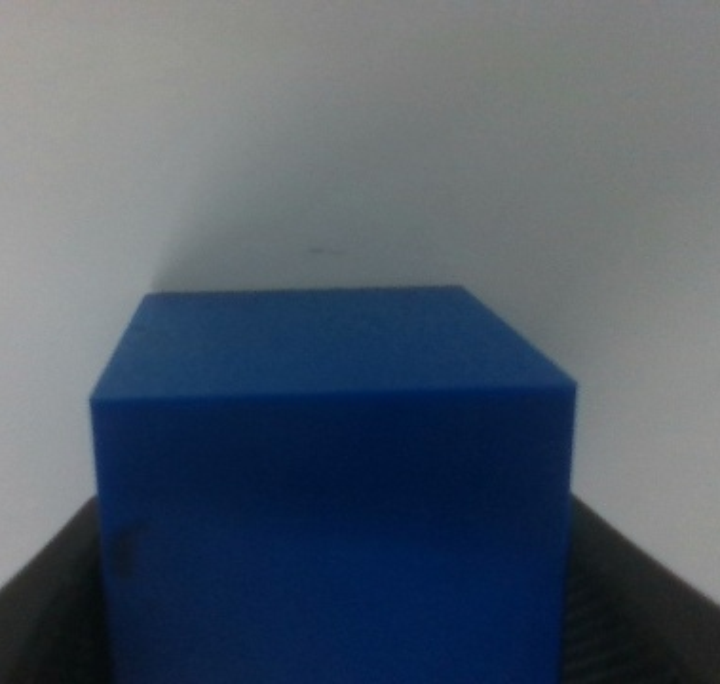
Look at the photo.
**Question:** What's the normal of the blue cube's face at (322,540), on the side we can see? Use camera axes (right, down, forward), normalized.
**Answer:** [0.12, 0.19, -0.97]

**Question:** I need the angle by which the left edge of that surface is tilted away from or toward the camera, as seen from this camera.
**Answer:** Toward by 5 deg

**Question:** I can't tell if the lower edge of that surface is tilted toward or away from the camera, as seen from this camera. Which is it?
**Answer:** Away

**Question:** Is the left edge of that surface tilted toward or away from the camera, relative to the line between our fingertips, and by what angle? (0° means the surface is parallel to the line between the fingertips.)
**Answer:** Toward by 3 deg

